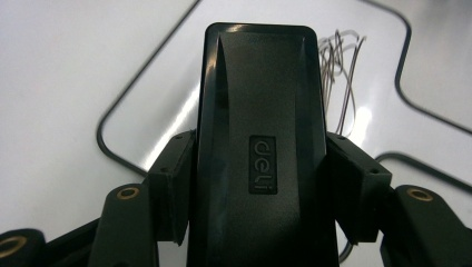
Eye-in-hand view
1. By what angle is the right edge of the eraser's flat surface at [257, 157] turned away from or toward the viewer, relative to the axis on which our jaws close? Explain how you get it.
Normal (right, down, forward): x=0.05, y=-0.29, z=-0.95
Line between the fingertips: x=1.00, y=0.00, z=0.00
Result: 3 deg away from the viewer
